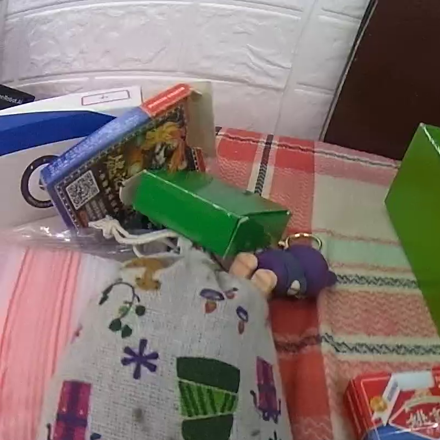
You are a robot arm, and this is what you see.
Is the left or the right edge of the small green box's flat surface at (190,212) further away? left
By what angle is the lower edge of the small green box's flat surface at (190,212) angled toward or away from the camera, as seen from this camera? toward by 2°
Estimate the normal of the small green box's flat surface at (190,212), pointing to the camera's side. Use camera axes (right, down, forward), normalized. (-0.60, -0.02, -0.80)
